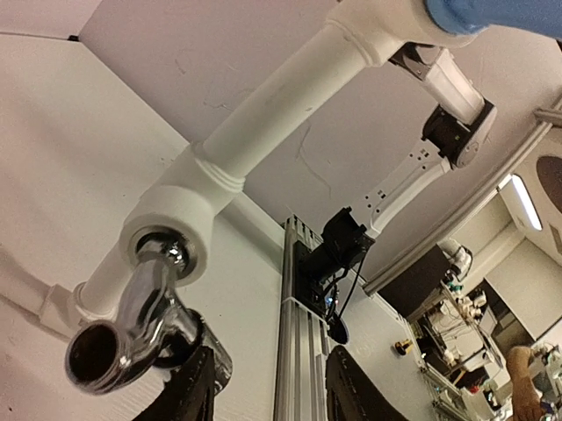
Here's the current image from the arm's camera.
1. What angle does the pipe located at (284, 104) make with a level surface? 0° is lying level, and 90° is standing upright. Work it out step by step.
Ends: left (217, 169); right (353, 42)
Axis, right to left (right, down, forward): x=-0.73, y=0.64, z=0.25
Up: x=0.69, y=-0.66, z=-0.31
Result: 86°
